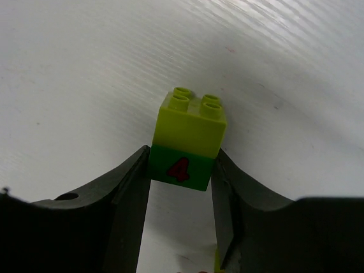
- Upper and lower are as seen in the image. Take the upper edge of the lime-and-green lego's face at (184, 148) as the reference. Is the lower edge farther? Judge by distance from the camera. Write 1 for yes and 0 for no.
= 1
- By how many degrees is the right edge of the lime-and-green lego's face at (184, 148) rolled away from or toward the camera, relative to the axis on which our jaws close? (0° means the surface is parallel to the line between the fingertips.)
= 2° toward.
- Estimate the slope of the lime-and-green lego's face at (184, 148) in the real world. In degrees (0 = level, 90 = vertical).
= 6°.
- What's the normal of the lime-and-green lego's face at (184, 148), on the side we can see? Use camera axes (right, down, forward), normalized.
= [-0.08, 0.37, -0.93]
